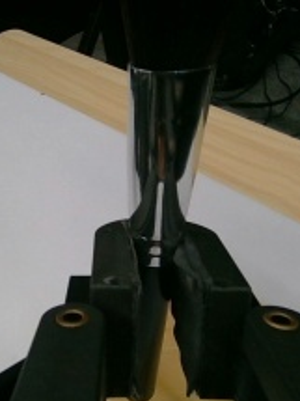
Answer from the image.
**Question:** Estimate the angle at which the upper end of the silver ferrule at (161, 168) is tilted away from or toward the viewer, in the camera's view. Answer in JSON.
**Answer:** {"direction": "toward", "degrees": 30}

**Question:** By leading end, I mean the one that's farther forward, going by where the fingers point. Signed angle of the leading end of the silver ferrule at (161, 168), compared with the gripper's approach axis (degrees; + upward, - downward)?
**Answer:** -71

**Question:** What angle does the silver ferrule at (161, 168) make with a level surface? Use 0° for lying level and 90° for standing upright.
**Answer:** 69 degrees

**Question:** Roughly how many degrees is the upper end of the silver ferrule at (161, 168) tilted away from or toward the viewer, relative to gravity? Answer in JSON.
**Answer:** {"direction": "away", "degrees": 18}

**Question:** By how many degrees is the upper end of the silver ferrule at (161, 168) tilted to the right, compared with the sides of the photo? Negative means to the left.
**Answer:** 4

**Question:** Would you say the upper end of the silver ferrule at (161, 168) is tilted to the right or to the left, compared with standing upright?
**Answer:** Right

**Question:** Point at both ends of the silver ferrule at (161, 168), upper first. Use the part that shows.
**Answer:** (169, 65) and (154, 265)

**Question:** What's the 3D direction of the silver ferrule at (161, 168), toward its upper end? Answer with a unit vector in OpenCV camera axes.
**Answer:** [0.05, -0.84, -0.55]

